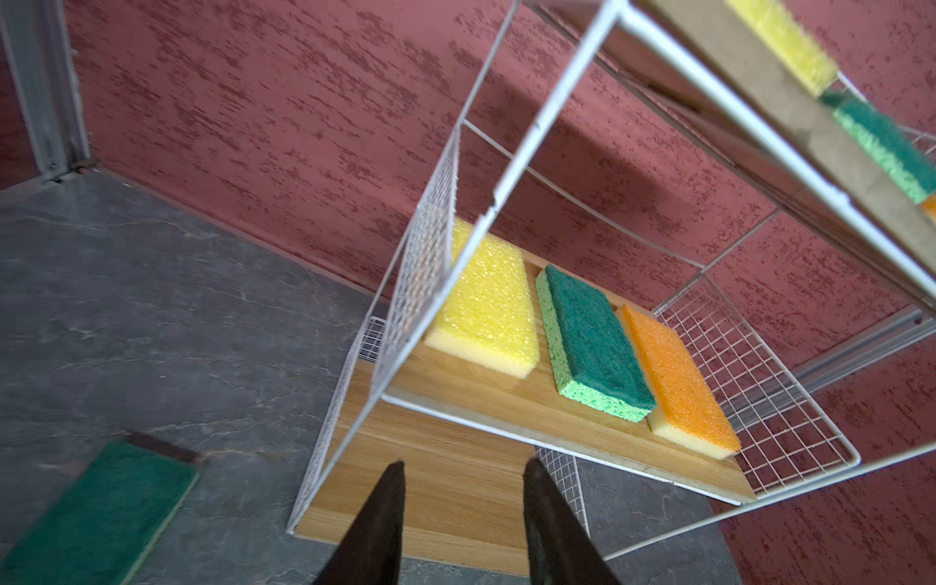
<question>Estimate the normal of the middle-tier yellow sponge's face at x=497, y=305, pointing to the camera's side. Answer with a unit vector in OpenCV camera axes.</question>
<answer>[0.44, -0.66, -0.60]</answer>
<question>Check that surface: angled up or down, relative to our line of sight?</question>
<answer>up</answer>
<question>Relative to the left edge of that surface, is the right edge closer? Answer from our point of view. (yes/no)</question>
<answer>no</answer>
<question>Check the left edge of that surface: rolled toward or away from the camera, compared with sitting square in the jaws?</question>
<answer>toward</answer>
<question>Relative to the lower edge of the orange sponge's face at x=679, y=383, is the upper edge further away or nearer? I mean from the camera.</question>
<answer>further away</answer>
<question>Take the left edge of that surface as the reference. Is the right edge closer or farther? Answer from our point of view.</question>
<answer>farther</answer>
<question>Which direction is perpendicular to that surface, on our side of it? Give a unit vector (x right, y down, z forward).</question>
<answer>[0.46, -0.66, -0.59]</answer>
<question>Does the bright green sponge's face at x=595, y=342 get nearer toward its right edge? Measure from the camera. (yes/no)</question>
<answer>no</answer>
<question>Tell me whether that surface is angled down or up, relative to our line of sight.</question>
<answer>up</answer>
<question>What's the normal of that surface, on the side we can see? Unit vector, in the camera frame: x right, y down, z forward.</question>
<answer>[0.47, -0.67, -0.58]</answer>
